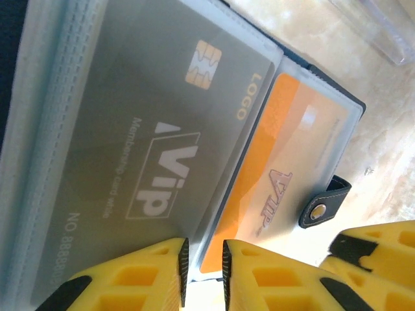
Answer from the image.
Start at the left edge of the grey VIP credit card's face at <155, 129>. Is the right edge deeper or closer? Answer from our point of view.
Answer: deeper
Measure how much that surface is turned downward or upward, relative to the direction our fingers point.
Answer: 1° downward
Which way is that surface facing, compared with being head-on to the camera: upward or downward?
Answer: downward
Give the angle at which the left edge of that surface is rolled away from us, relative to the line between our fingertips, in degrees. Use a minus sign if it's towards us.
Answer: -33
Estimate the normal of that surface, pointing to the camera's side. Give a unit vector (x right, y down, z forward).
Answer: (0.55, 0.38, -0.74)
